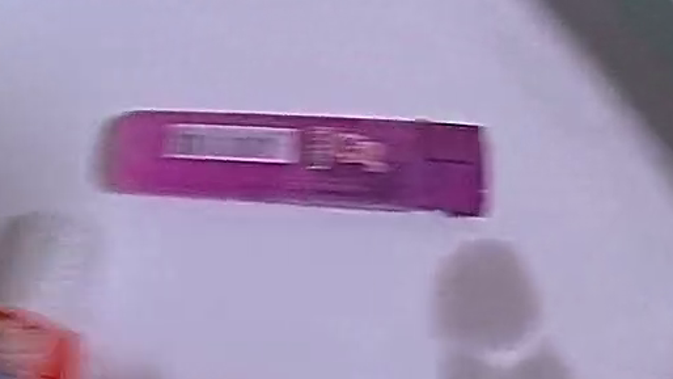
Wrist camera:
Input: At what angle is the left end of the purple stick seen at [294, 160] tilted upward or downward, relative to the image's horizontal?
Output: Upward by 3°
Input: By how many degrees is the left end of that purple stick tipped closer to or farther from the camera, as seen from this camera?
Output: Farther from the camera by 6°
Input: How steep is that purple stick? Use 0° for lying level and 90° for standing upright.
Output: 0°
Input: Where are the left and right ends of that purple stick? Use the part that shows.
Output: [97, 152] and [489, 171]
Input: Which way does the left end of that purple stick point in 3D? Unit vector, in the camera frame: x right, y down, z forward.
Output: [-1.00, -0.05, 0.04]
